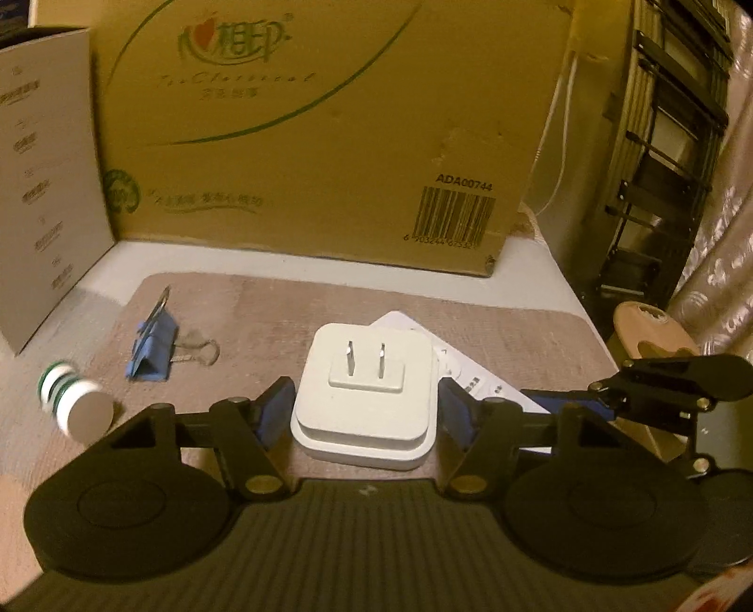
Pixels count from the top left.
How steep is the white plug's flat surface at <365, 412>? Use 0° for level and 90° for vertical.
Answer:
8°
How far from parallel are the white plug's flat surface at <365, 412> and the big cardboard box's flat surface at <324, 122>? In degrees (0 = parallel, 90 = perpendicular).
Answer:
88°
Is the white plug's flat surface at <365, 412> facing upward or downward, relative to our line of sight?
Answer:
upward
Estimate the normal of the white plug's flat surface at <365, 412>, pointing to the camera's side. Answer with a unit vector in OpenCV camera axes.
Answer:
[0.04, -0.71, -0.70]
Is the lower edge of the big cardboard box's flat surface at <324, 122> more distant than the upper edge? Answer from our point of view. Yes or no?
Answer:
yes
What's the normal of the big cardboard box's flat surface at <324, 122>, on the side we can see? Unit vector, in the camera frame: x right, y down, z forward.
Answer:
[0.03, 0.68, -0.74]
